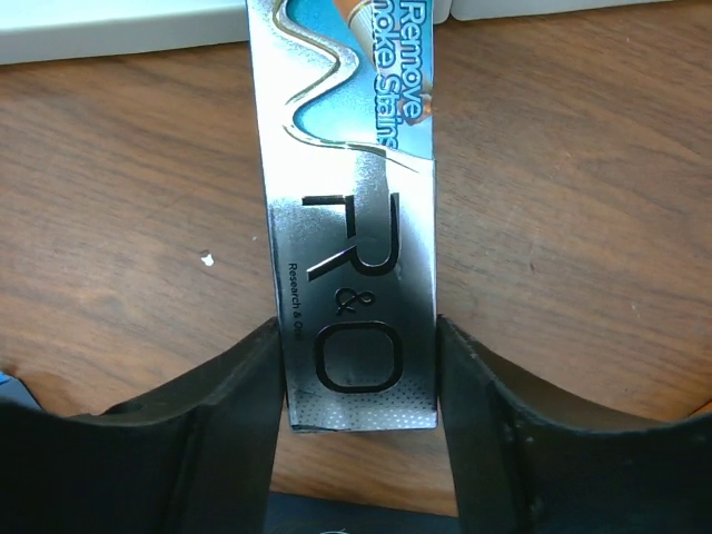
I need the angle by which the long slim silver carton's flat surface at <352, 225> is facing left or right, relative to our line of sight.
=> left by 1 degree
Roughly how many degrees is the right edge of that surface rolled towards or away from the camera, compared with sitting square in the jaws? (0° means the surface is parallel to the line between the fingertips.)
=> away from the camera by 1 degree
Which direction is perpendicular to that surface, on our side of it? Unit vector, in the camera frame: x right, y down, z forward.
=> x=-0.01, y=0.18, z=-0.98
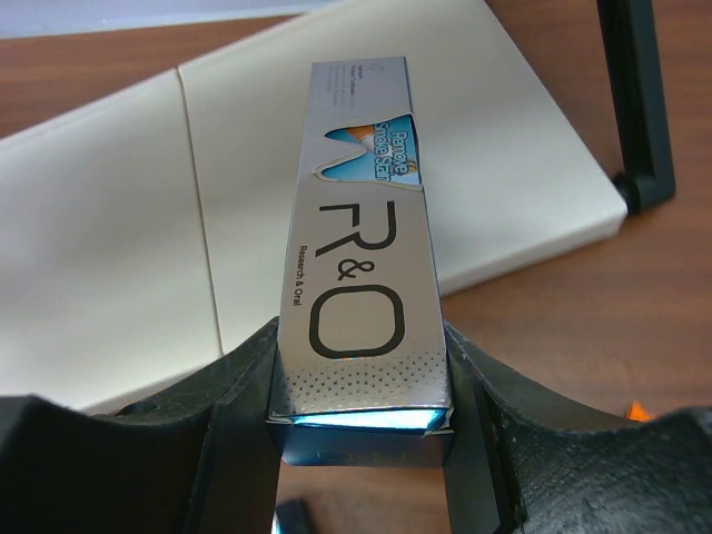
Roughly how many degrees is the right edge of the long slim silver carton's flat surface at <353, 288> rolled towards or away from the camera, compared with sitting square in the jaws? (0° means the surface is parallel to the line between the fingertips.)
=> towards the camera by 4 degrees
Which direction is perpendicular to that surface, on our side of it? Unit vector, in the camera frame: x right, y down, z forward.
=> x=-0.08, y=-0.64, z=-0.77
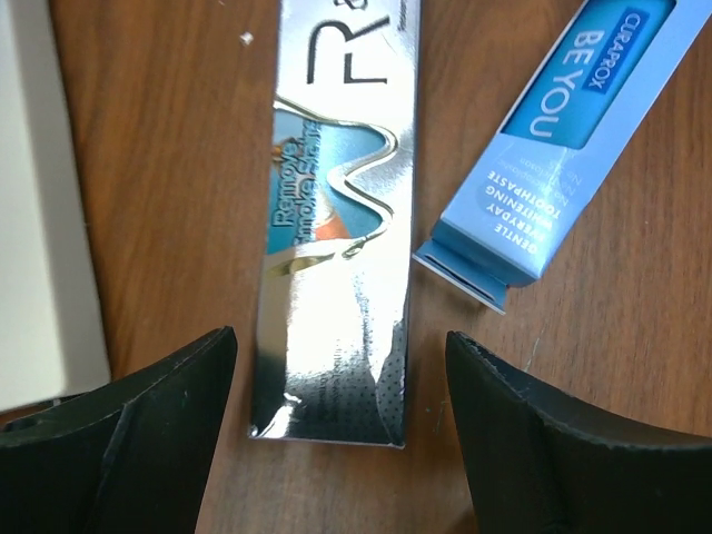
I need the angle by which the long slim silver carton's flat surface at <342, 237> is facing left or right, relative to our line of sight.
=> left by 7 degrees
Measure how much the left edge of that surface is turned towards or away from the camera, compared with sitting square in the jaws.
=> away from the camera by 5 degrees
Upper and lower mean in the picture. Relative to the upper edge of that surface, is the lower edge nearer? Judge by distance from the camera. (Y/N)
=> Y
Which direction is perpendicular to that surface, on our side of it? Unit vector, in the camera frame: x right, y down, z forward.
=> x=-0.09, y=-0.15, z=-0.99
